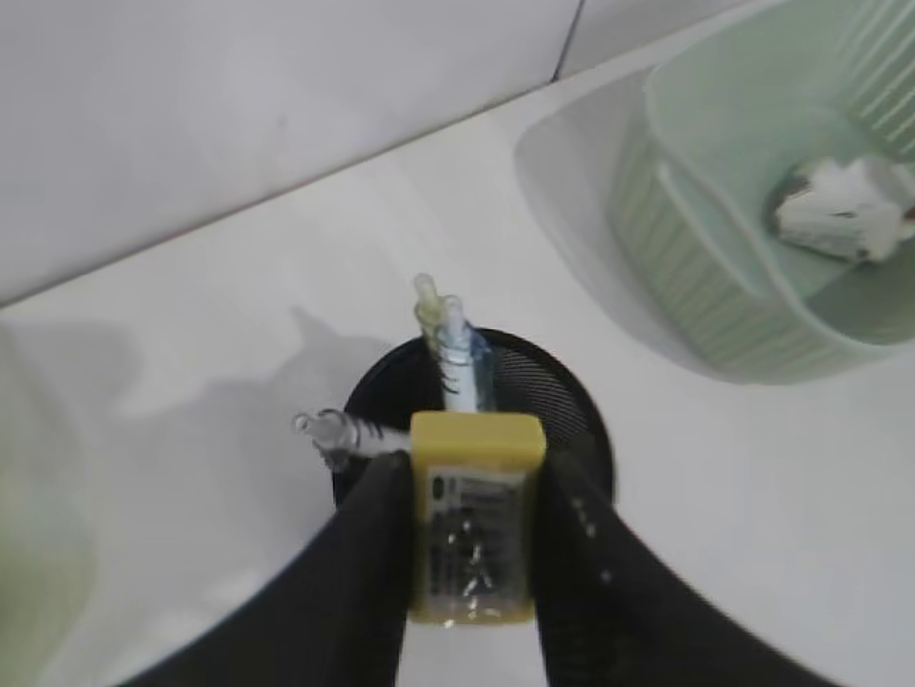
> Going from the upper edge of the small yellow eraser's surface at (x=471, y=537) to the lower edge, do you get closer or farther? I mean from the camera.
farther
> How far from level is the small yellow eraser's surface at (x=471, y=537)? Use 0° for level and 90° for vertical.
36 deg
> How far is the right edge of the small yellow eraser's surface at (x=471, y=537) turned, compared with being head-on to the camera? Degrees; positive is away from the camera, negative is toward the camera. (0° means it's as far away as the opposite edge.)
3
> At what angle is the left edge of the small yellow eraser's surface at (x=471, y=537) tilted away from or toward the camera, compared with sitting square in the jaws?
2 deg toward
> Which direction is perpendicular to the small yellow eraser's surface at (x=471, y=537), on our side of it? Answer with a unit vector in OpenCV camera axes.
x=0.02, y=0.25, z=-0.97
